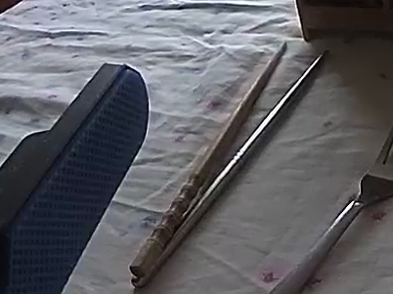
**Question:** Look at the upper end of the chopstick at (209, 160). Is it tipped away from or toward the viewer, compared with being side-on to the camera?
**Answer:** Away

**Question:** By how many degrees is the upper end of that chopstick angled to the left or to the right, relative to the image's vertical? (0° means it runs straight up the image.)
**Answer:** Right by 32 degrees

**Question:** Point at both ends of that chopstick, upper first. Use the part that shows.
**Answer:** (285, 41) and (135, 277)

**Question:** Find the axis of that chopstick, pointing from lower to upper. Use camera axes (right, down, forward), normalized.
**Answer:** [0.40, -0.57, 0.72]

